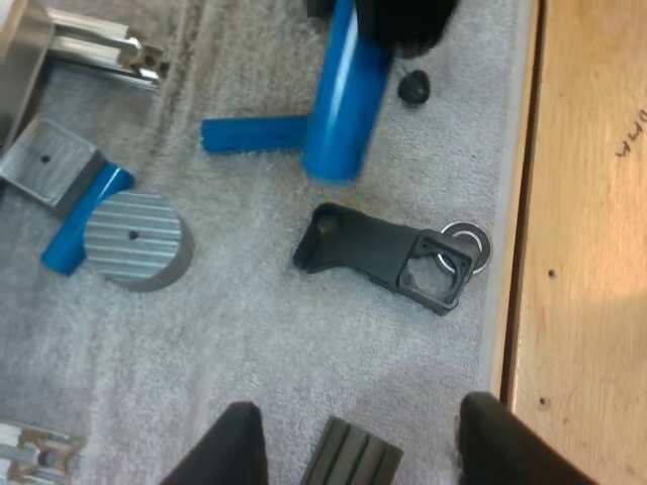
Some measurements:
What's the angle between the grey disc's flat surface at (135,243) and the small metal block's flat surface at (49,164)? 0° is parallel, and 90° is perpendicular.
0 degrees.
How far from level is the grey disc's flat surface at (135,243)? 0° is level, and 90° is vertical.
1 degree.
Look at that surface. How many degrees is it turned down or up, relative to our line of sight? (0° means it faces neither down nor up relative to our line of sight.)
Up by 14 degrees.
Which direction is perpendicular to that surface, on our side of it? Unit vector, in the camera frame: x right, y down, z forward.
(0.00, -0.24, -0.97)
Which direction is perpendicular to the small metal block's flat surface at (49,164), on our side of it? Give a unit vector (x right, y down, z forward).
(-0.01, -0.24, -0.97)
